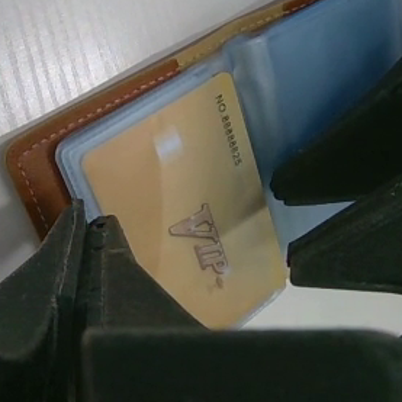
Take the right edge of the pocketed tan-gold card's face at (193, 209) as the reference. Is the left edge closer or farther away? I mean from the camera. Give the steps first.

Normal (right, down, forward): x=0.61, y=0.30, z=-0.73
Result: closer

